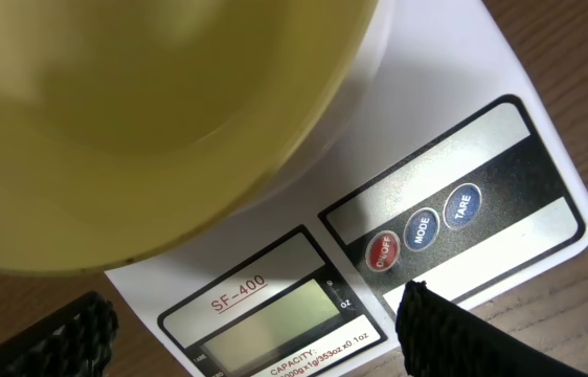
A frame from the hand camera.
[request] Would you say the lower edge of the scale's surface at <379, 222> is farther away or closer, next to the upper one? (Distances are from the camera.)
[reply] Farther away
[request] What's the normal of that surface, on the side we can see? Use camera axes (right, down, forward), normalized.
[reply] [0.04, 0.26, -0.97]
